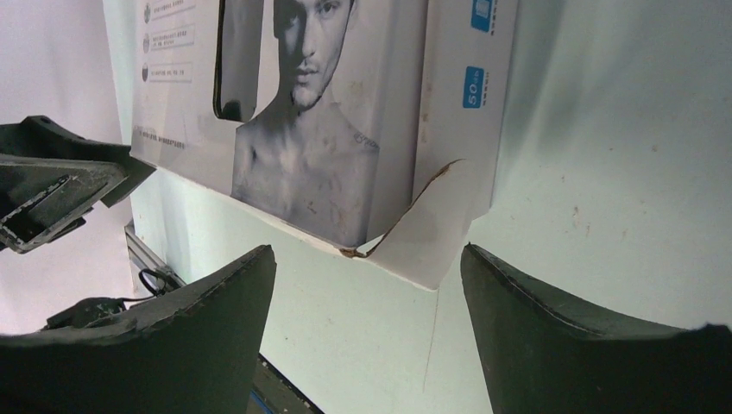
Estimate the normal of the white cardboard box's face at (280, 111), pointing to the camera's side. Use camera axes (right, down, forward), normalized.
[-0.69, 0.01, -0.72]
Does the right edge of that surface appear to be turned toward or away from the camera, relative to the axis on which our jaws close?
toward the camera
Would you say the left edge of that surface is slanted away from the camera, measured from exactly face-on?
yes
